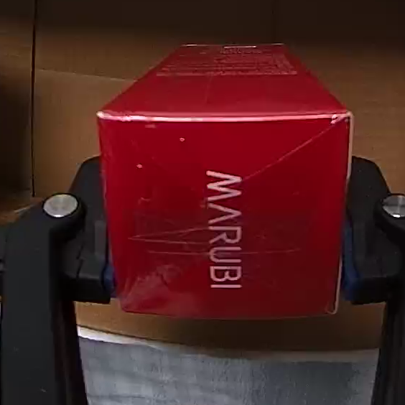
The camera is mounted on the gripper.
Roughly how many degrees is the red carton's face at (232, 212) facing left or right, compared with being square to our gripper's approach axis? 0 degrees
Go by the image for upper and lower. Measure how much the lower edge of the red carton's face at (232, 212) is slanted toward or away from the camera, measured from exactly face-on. Away from the camera by 28 degrees
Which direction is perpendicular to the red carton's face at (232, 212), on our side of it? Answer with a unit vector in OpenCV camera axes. (-0.04, 0.44, -0.89)
